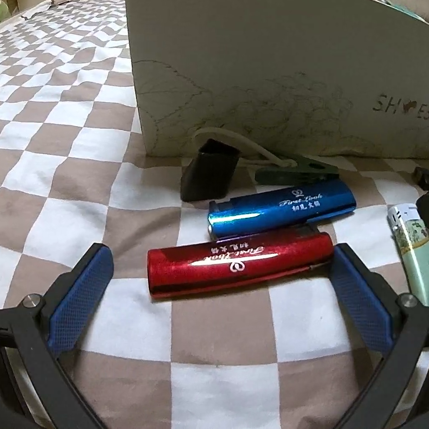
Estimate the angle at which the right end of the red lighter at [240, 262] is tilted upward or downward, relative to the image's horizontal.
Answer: 12° up.
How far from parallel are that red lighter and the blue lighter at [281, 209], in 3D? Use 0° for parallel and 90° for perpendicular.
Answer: 1°.
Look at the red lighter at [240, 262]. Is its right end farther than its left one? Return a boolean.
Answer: True
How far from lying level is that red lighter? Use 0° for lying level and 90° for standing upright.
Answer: 0°.
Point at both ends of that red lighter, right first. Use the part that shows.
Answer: [332, 239] and [147, 276]
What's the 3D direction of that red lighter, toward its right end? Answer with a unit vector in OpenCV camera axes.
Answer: (0.98, -0.16, 0.13)
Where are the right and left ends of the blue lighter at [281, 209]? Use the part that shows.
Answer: [354, 192] and [208, 223]
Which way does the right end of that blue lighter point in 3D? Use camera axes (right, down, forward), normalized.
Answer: (0.97, -0.17, 0.15)
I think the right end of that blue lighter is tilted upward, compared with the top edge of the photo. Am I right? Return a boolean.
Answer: True
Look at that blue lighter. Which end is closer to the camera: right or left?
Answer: Left.
